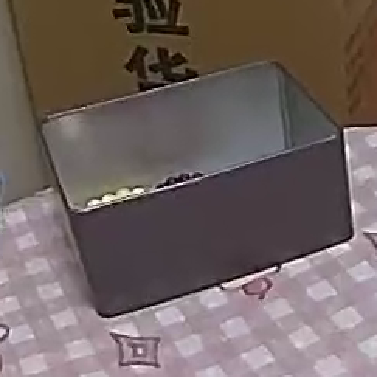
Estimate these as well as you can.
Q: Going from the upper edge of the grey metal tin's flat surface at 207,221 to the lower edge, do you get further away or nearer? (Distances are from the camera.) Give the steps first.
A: Normal (right, down, forward): [0.31, 0.50, -0.81]
Result: further away
